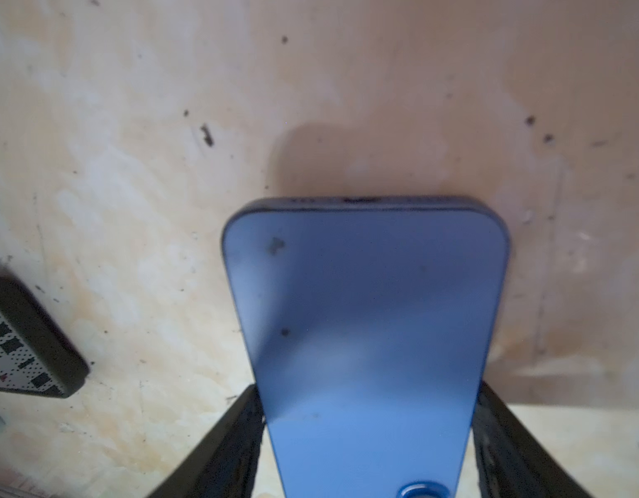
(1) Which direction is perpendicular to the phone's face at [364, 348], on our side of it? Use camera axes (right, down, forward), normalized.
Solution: x=-0.18, y=0.47, z=-0.86
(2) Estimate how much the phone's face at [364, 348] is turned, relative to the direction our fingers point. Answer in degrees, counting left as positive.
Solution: 3
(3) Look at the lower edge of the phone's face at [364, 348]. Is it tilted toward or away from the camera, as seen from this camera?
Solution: Away from the camera
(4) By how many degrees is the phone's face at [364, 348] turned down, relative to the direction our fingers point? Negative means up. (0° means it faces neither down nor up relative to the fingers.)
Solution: 1
